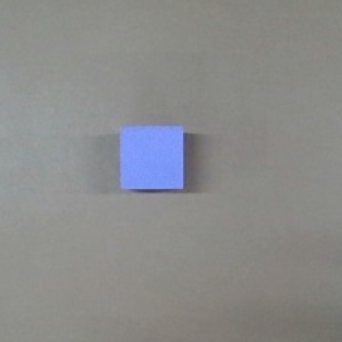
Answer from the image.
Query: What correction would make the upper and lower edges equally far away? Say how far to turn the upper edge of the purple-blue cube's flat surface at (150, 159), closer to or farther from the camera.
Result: Turn it 4 deg closer to the camera
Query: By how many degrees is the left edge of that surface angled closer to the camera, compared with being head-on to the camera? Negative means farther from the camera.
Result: -3
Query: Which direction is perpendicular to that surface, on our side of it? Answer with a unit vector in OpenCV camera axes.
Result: x=-0.02, y=-0.04, z=-1.00
